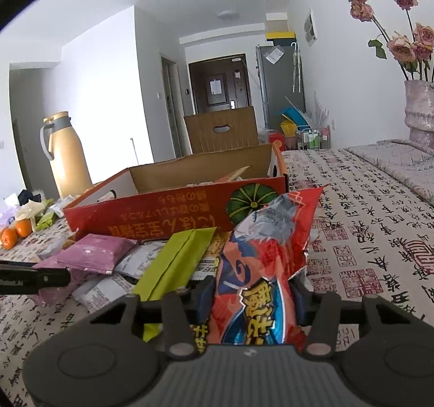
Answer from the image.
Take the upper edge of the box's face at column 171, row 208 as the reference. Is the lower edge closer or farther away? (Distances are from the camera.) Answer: farther away
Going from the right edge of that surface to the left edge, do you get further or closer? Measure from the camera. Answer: further
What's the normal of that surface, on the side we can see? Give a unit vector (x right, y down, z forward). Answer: x=-0.16, y=0.42, z=-0.89
